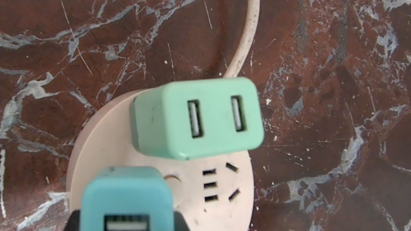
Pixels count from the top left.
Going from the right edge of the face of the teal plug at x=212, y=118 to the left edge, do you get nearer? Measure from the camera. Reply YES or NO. YES
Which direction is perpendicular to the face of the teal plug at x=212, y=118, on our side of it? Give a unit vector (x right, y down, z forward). [0.52, -0.05, -0.85]
